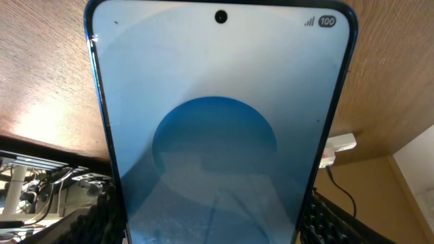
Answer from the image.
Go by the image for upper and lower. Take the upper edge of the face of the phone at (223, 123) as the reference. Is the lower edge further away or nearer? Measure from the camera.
Further away.
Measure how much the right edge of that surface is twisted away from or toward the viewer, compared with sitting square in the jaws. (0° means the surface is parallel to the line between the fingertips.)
0°.
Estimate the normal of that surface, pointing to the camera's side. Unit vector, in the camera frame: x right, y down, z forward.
[-0.01, 0.39, -0.92]
